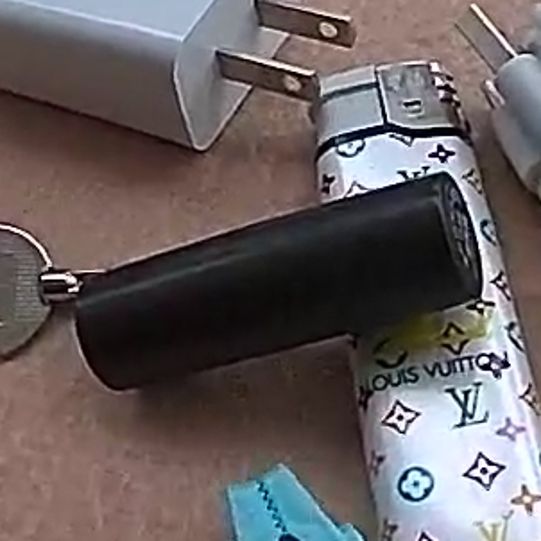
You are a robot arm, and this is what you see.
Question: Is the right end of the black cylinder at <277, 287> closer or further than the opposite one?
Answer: Closer

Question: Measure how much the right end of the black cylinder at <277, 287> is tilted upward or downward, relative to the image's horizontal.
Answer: Up by 17 degrees

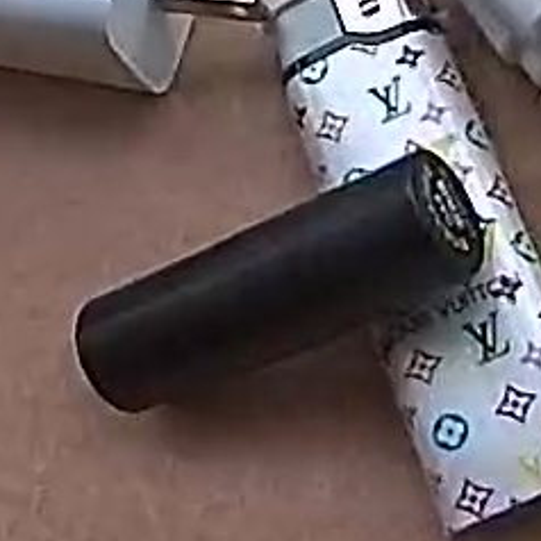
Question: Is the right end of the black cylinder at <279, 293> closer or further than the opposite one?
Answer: Closer

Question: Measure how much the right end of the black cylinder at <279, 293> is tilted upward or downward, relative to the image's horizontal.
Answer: Up by 23 degrees

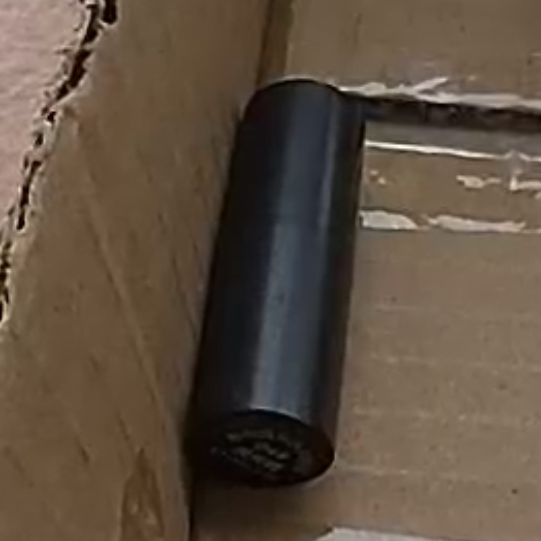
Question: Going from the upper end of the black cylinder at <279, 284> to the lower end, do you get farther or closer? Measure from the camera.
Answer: Closer

